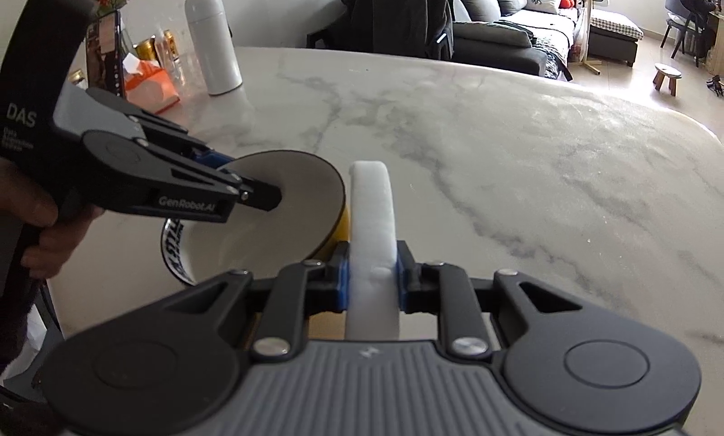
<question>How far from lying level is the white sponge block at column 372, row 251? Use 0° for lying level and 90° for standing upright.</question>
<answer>7 deg</answer>
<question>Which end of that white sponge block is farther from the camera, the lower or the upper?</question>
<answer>The upper end</answer>
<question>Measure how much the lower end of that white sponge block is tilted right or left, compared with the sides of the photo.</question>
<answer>0 deg</answer>
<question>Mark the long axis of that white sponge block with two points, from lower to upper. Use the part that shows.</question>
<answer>column 372, row 340 and column 372, row 161</answer>
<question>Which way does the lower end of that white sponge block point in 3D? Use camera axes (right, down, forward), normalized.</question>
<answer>x=-0.02, y=0.80, z=-0.60</answer>
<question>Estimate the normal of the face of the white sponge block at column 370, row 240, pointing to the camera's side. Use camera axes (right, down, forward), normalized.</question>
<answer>x=0.04, y=-0.61, z=-0.79</answer>
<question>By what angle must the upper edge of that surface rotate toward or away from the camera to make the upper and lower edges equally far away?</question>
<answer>Turn it toward the camera by 34 deg</answer>
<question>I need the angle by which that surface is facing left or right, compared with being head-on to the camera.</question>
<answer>Right by 4 deg</answer>
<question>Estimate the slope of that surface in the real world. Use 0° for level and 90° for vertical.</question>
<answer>12 deg</answer>
